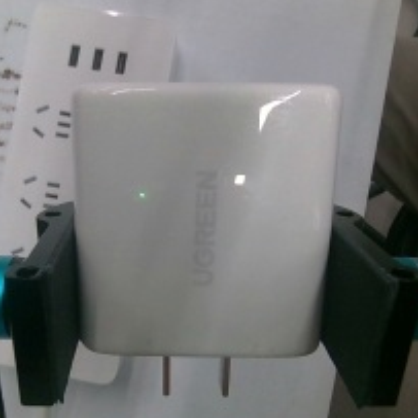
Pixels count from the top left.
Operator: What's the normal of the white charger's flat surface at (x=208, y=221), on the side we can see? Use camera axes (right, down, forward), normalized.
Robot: (0.07, 0.16, -0.98)
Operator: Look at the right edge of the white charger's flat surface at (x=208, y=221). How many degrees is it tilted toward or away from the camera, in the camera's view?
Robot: 4° away
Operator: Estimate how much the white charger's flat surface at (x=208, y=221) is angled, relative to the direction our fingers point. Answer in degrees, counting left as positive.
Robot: 3
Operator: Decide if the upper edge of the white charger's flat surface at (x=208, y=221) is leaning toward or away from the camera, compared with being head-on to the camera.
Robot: toward
